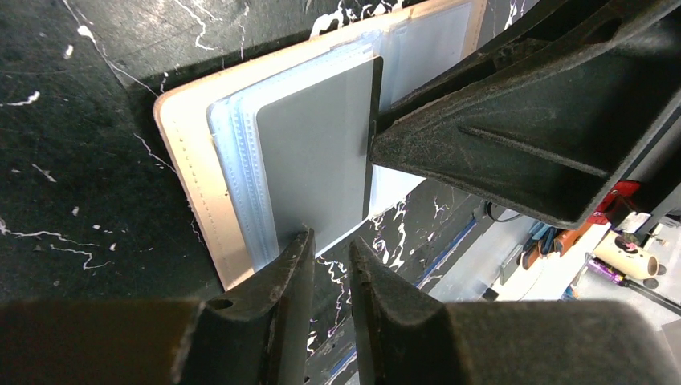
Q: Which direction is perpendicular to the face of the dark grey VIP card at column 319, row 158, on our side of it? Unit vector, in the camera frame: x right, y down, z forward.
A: (0.67, 0.48, -0.56)
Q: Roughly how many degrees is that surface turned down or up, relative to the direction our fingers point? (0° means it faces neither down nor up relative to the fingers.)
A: Up by 10 deg
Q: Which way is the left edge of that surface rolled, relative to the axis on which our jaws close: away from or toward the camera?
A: Toward the camera
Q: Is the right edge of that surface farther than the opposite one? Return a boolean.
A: True
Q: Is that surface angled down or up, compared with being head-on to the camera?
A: Down
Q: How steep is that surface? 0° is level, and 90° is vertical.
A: 1 deg
